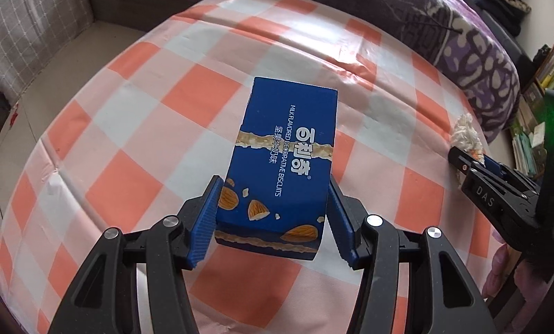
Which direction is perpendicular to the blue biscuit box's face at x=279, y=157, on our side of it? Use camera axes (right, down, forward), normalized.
[0.02, -0.26, -0.97]

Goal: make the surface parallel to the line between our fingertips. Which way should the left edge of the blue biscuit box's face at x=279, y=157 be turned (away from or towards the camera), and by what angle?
Turn it towards the camera by 1°.

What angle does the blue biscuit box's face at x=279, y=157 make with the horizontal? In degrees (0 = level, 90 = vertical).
8°.

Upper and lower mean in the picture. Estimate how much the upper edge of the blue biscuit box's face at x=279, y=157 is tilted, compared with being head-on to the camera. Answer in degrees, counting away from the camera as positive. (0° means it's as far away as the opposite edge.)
18

